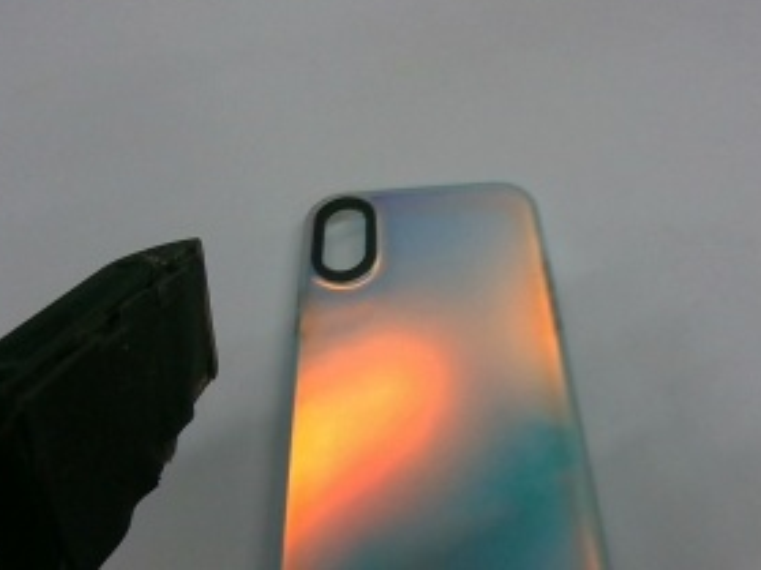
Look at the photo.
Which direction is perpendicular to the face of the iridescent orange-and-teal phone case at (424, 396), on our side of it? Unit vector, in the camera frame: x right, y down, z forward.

(-0.08, -0.51, -0.86)

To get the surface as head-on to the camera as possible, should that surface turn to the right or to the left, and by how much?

turn it right by 1°

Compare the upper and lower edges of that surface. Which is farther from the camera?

upper

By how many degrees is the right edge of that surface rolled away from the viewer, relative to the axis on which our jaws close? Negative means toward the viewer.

1

